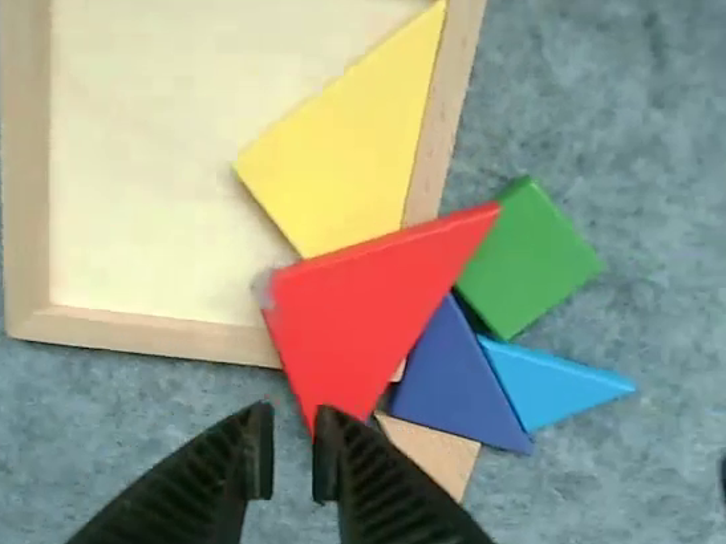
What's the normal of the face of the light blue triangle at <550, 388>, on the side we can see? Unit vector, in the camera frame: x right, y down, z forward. [-0.03, 0.26, -0.96]
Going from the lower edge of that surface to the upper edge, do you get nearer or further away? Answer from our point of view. nearer
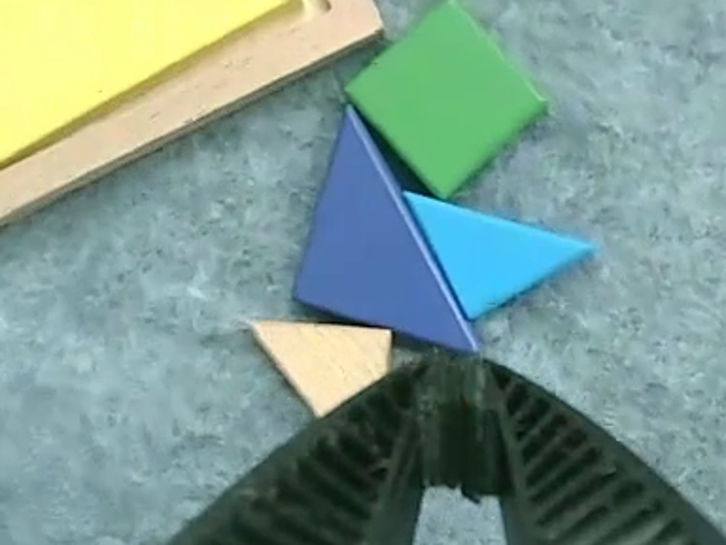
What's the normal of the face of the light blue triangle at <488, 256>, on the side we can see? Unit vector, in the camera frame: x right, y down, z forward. [-0.20, 0.03, -0.98]
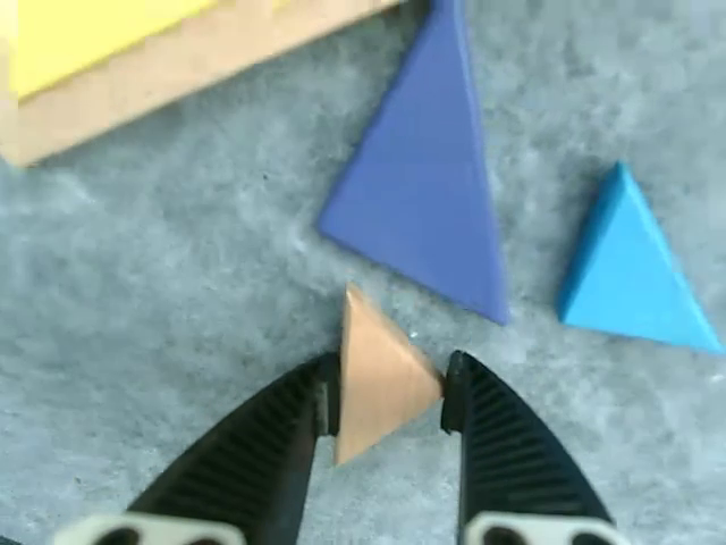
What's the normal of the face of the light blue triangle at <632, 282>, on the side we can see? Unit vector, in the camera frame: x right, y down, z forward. [-0.13, 0.50, -0.86]
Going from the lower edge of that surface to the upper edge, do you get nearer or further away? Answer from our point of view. nearer
